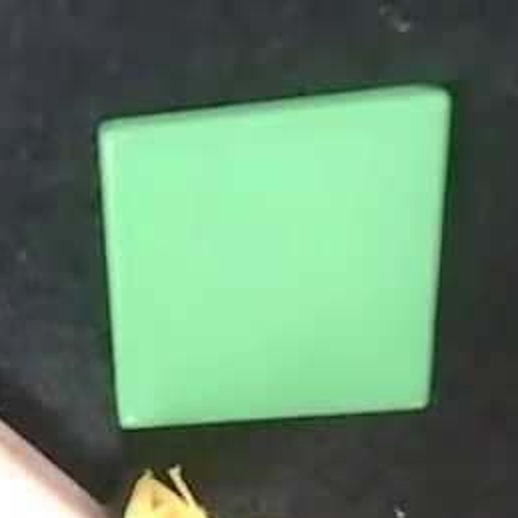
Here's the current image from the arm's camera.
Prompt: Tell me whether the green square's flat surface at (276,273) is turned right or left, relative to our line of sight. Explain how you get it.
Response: Normal (right, down, forward): [0.18, 0.30, -0.94]
Result: Right.

